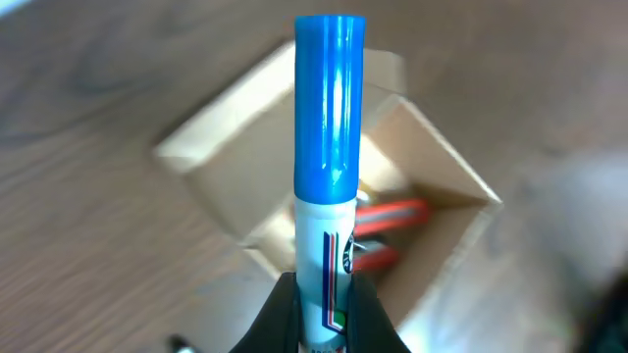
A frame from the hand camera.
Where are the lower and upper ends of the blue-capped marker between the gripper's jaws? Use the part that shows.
(x=320, y=352) and (x=332, y=15)
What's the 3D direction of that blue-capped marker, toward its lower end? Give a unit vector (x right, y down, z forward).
(-0.03, 0.98, 0.21)
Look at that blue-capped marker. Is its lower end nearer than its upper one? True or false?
false
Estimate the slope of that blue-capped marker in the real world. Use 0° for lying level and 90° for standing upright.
22 deg
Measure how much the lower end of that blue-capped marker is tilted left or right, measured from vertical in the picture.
2 deg left
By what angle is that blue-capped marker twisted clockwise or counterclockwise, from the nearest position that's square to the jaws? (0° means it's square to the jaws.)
1 deg clockwise
